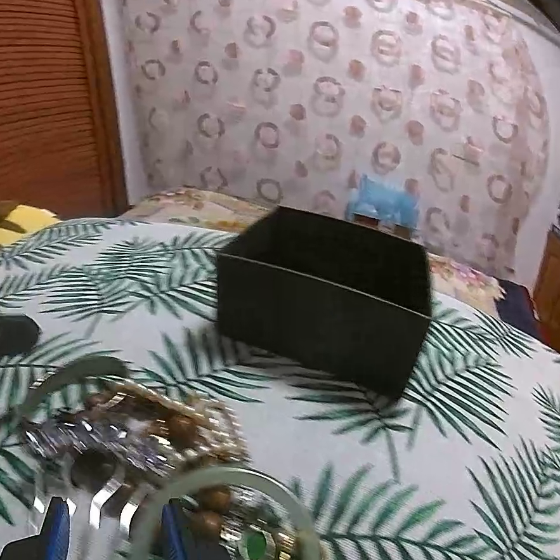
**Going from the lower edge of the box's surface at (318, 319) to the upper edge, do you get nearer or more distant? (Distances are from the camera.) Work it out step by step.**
Normal (right, down, forward): (-0.31, 0.40, -0.86)
Result: Nearer

